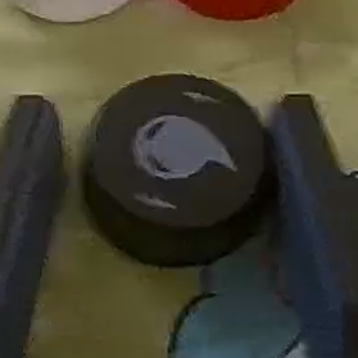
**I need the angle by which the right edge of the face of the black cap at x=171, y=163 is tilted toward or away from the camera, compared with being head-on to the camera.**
0°

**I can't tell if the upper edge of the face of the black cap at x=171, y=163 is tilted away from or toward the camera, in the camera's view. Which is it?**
away

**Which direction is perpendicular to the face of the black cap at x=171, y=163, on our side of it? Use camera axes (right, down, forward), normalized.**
x=0.01, y=-0.35, z=-0.94

